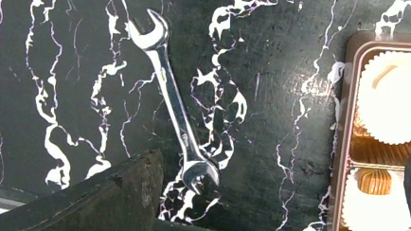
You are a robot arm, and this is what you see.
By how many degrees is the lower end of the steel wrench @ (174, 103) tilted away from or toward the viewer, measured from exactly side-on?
15° away
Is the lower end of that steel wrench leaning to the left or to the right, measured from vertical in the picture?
Right
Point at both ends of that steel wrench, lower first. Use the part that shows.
(203, 191) and (144, 10)
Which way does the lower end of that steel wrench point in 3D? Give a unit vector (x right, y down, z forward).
(0.28, 0.91, 0.29)
